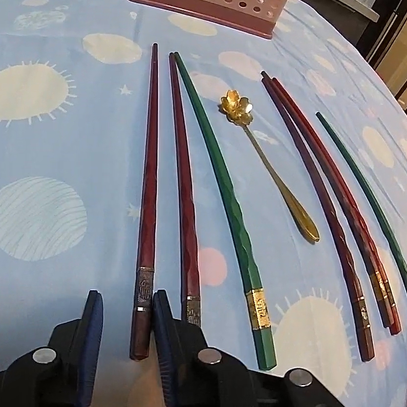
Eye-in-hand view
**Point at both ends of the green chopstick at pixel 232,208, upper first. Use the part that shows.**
175,52 and 268,369

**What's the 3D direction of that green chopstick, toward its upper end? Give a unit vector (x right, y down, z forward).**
[-0.22, -0.86, 0.47]

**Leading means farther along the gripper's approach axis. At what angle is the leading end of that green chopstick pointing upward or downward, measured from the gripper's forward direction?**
47° upward

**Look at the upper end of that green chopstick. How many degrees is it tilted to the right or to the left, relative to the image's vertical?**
16° to the left

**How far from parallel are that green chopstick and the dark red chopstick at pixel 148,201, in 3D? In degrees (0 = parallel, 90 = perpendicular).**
10°

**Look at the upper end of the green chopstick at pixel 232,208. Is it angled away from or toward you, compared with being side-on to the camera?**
away from me

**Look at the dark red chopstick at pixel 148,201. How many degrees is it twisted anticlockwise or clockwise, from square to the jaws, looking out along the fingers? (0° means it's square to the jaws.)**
6° clockwise

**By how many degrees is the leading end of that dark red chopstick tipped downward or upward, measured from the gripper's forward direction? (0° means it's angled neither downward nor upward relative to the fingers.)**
46° upward

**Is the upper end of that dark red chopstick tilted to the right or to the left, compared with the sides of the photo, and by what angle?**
3° to the right

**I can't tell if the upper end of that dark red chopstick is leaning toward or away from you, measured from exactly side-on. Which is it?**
away from me

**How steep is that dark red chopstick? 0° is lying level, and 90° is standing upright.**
0°

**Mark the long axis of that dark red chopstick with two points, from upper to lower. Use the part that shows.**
154,43 and 138,360

